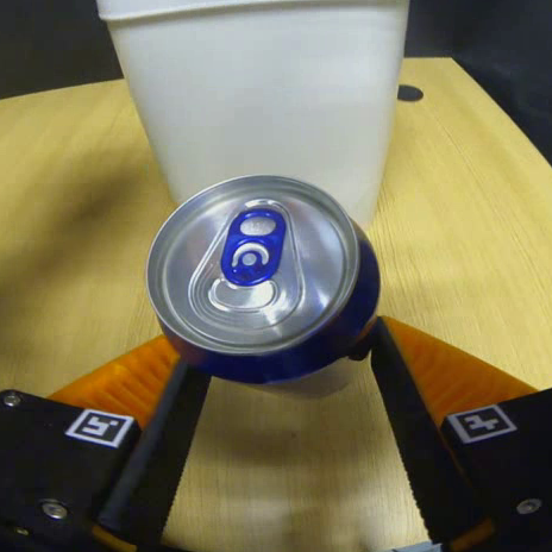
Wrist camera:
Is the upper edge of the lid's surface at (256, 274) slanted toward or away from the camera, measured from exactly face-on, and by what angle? Away by 14 deg
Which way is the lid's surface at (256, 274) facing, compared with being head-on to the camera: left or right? Left
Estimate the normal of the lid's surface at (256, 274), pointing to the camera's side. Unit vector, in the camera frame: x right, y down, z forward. (-0.16, -0.23, -0.96)
